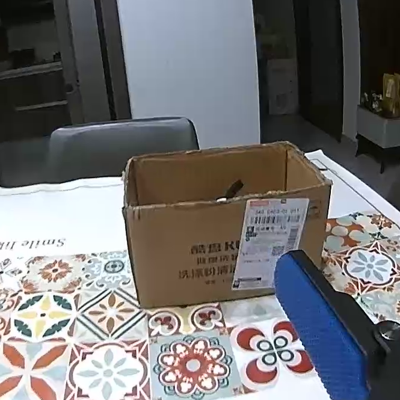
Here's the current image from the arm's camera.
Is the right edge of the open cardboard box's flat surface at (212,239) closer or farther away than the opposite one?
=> farther away
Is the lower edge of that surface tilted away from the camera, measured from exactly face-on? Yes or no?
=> yes
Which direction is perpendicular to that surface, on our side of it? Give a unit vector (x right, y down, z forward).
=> (0.12, 0.48, -0.87)
